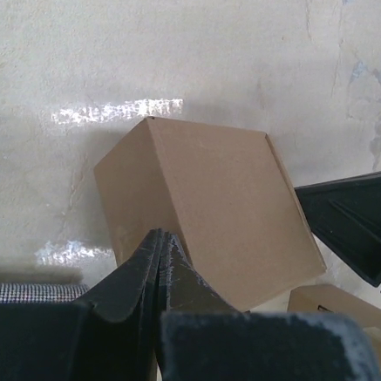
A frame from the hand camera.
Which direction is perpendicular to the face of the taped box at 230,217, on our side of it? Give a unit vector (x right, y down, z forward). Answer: (0.61, -0.40, -0.68)
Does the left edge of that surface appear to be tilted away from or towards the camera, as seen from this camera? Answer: towards
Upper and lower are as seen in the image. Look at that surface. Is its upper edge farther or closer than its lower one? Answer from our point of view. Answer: farther
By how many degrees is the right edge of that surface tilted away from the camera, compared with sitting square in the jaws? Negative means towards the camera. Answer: 36
